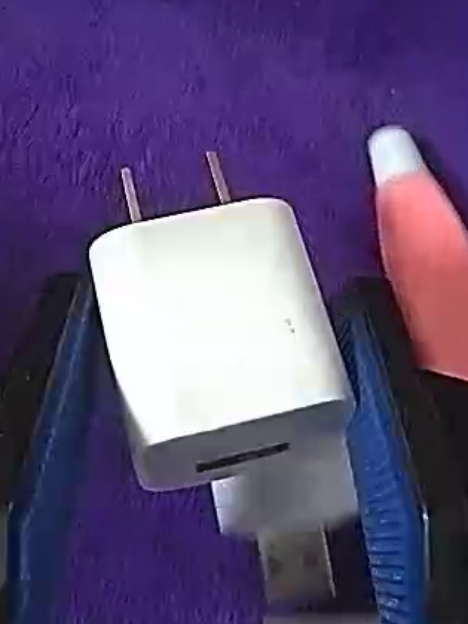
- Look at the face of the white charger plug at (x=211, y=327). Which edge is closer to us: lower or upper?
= Lower
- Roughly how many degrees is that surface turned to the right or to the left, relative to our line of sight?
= Left by 2°
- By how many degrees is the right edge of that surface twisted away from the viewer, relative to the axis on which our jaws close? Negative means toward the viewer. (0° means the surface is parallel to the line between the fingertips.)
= -2
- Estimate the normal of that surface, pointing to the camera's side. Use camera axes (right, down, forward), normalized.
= [-0.02, -0.27, -0.96]
